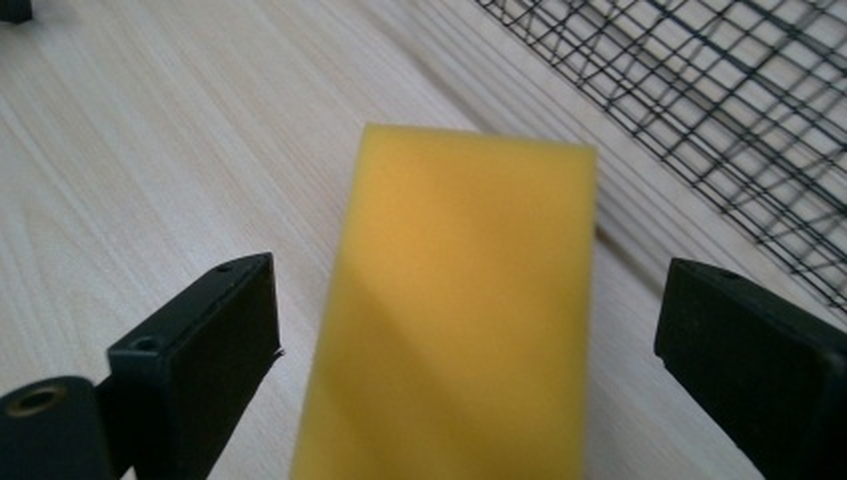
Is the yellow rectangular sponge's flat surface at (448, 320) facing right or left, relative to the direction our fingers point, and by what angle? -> 6 deg left.
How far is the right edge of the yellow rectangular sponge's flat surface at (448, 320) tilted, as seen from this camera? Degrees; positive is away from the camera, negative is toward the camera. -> -1
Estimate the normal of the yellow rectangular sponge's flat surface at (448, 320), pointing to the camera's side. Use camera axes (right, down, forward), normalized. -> x=-0.08, y=-0.27, z=-0.96
